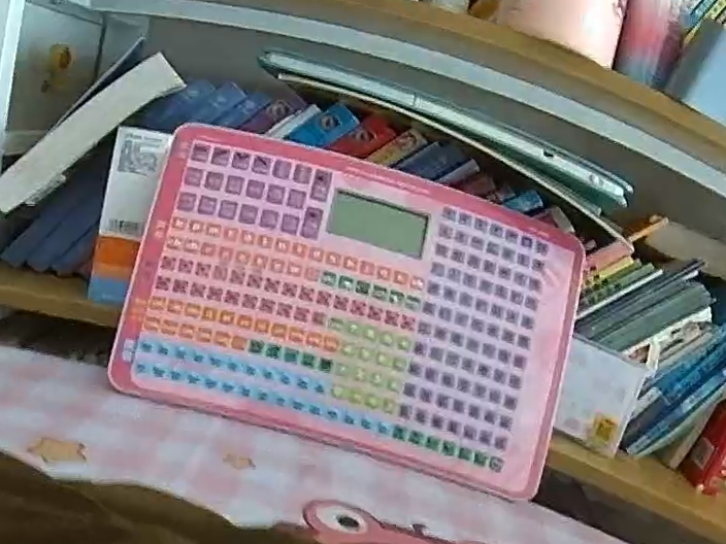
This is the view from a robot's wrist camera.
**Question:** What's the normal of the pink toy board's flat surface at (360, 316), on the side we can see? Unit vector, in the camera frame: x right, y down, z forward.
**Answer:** (0.16, -0.28, -0.95)

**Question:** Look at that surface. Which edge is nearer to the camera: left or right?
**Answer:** Left.

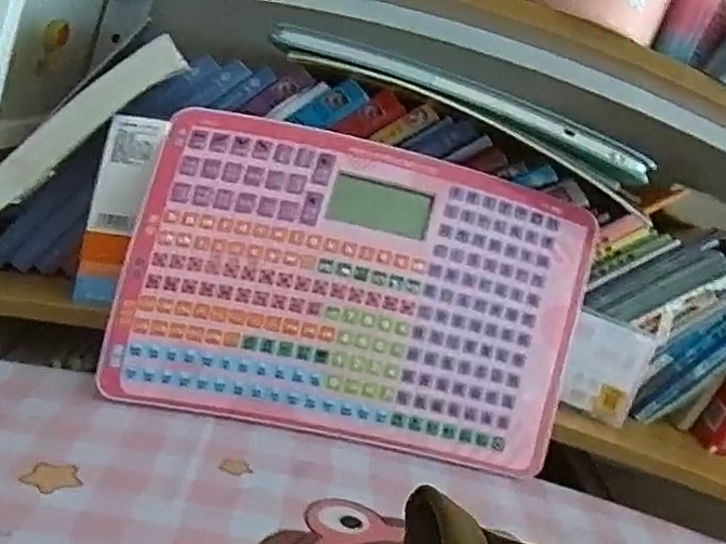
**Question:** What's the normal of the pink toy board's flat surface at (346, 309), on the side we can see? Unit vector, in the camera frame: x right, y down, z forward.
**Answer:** (0.17, -0.22, -0.96)

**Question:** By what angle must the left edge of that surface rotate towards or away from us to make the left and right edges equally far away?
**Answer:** Turn it 9° away from us.

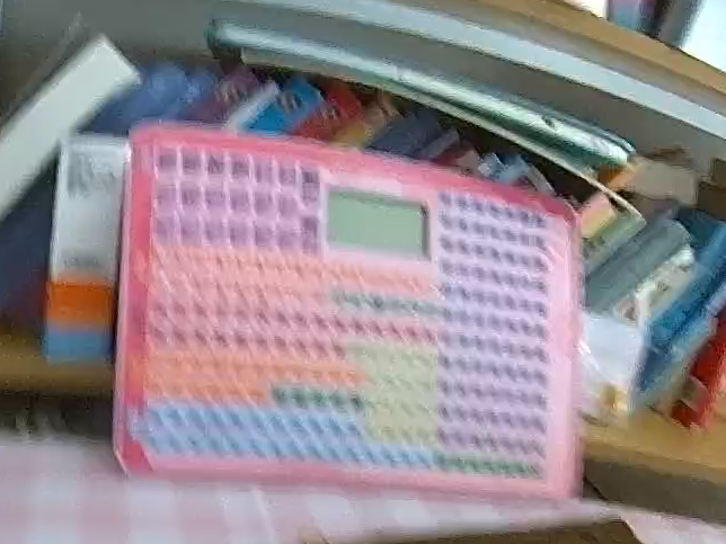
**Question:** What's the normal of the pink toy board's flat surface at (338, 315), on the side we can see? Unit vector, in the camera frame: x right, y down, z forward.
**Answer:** (0.38, -0.21, -0.90)

